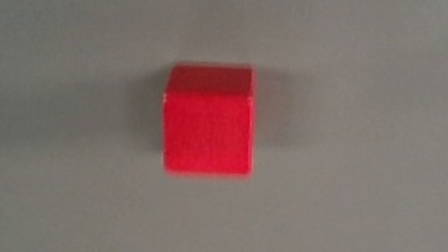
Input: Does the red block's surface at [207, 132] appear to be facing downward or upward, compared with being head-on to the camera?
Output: down
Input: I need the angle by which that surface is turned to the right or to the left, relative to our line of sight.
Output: 5° left
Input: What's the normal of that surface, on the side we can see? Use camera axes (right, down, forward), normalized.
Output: (-0.05, 0.43, -0.90)
